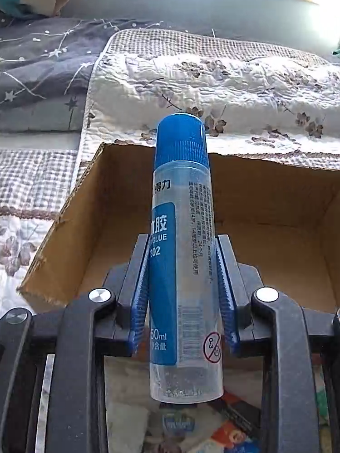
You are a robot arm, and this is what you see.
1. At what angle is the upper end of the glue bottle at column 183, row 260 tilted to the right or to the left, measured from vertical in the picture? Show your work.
Ends: upper column 177, row 113; lower column 190, row 403
Result: 3 degrees left
